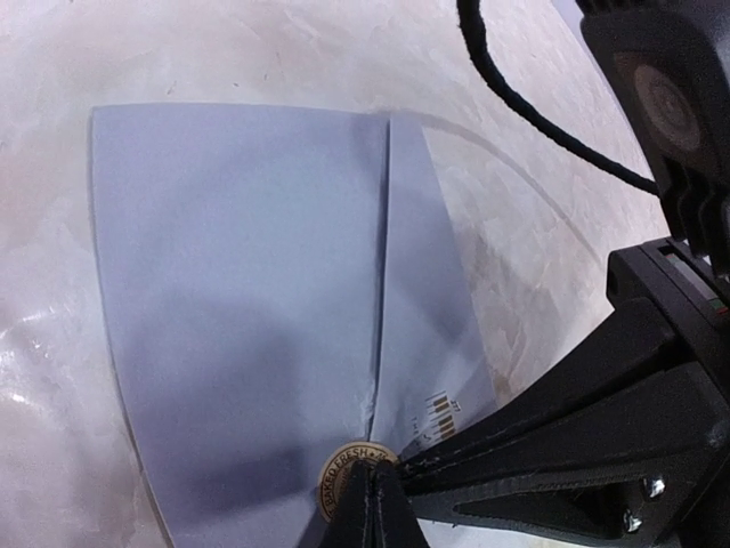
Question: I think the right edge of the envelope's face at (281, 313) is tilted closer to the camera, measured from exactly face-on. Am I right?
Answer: No.

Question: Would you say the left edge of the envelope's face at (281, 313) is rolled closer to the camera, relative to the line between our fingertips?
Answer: Yes.

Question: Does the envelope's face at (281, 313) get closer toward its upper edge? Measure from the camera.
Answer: No.

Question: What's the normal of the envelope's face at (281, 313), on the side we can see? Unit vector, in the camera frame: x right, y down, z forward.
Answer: (0.54, -0.24, -0.80)

